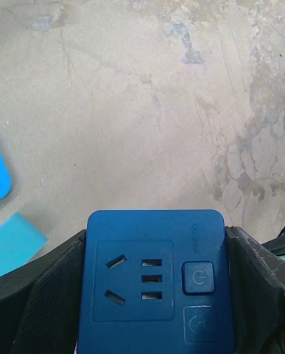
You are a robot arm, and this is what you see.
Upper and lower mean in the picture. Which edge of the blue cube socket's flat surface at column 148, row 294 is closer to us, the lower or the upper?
The lower edge.
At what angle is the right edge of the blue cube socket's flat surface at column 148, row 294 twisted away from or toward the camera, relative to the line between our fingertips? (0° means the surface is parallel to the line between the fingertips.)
Away from the camera by 4°.
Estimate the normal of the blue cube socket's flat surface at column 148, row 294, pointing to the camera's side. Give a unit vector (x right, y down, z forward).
(-0.02, -0.51, -0.86)
